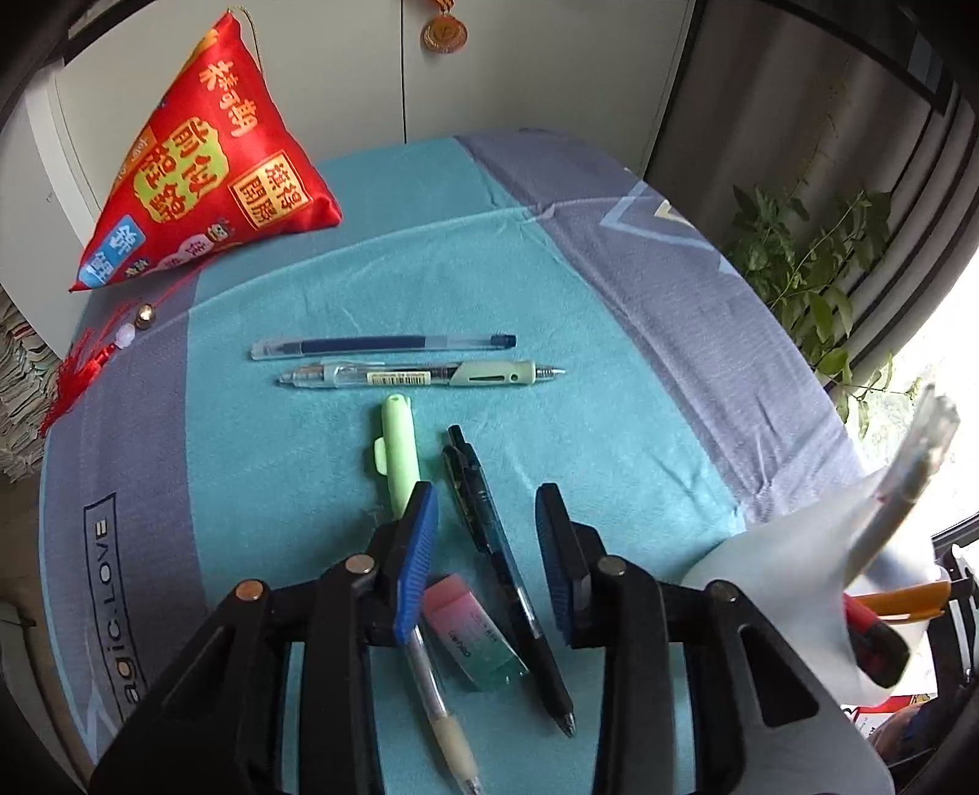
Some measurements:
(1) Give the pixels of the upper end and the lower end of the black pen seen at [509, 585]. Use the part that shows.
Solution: [450, 426] and [573, 736]
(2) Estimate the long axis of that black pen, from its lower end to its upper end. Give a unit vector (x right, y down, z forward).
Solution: x=-0.34, y=-0.84, z=0.43
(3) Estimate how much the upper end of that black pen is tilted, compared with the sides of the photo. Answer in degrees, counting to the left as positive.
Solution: 22
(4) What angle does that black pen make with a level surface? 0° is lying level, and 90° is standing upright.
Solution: 1°
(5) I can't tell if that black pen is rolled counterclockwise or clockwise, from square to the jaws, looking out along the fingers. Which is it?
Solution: Counterclockwise
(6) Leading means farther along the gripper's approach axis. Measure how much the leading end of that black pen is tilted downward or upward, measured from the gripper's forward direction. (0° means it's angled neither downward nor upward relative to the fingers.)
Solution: 48° upward
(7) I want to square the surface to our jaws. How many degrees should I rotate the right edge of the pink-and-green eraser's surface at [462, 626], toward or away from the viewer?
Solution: Turn it 4° toward the viewer
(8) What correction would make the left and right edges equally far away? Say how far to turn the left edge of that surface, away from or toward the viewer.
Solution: Turn it 1° away from the viewer
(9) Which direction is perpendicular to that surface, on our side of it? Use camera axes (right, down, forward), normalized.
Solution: x=0.09, y=-0.57, z=-0.82
